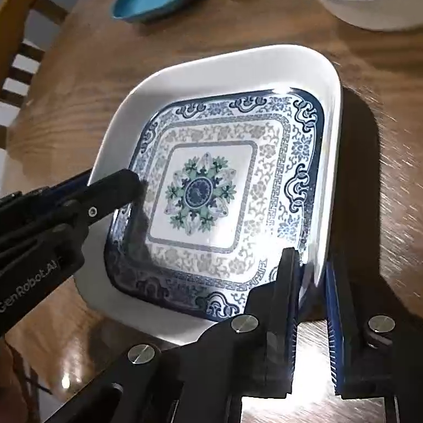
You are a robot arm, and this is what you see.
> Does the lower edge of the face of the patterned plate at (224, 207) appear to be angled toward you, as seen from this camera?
yes
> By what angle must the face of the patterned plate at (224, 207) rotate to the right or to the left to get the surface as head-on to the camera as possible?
turn it 33 deg right
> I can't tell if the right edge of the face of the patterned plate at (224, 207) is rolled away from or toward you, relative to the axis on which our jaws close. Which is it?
toward
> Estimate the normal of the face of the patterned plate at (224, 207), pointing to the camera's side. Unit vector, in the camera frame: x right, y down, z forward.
[-0.55, -0.28, -0.79]
